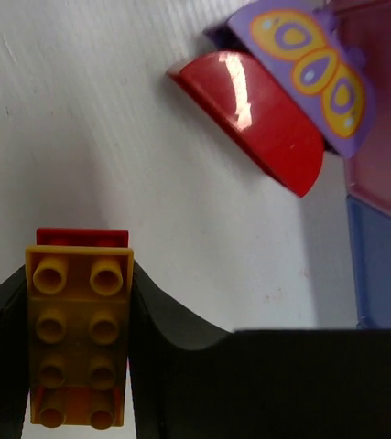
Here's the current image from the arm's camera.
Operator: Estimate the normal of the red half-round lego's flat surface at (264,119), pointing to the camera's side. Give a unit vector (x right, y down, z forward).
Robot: [0.18, 0.39, -0.90]
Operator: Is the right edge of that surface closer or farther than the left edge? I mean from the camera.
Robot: farther
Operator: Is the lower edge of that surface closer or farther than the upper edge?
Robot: farther
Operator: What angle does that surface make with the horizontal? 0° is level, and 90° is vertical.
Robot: 1 degree
